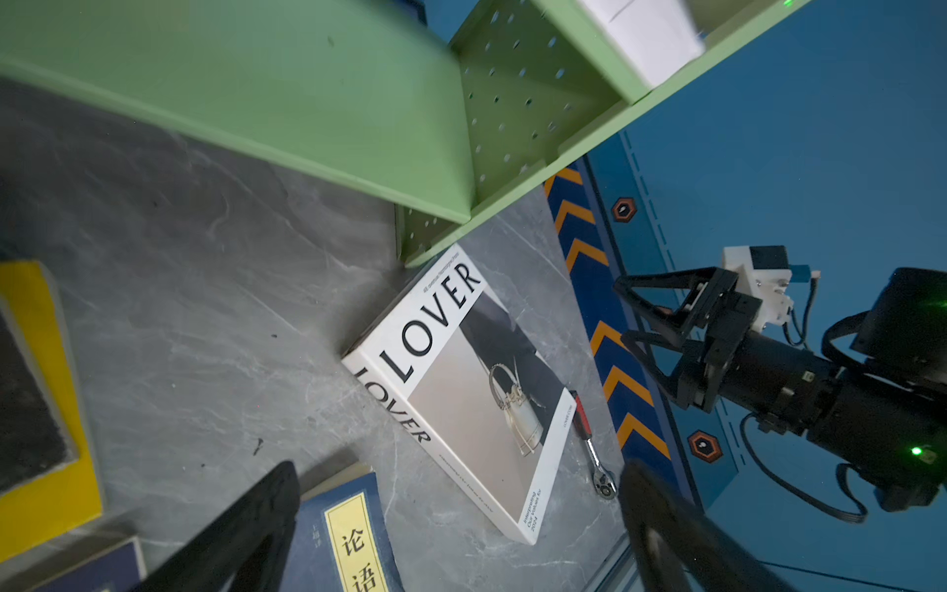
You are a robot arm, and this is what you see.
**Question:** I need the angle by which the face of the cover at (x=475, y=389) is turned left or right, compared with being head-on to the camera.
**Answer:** 41° right

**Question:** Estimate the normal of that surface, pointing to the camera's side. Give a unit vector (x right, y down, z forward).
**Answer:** [0.65, -0.29, -0.70]

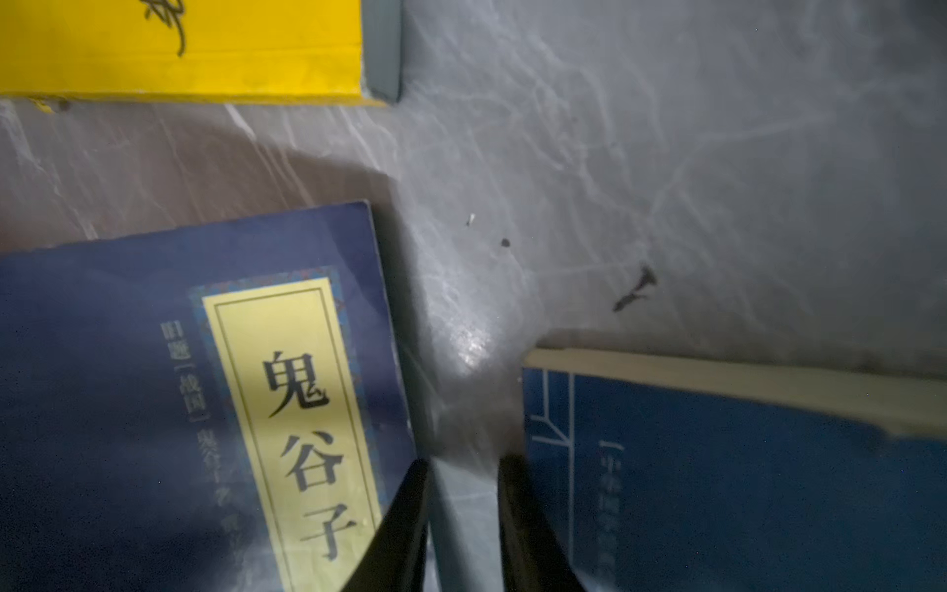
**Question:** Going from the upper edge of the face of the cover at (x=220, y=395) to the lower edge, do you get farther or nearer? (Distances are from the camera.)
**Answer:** farther

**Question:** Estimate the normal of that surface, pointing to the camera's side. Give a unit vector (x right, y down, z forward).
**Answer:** [0.17, 0.21, -0.96]

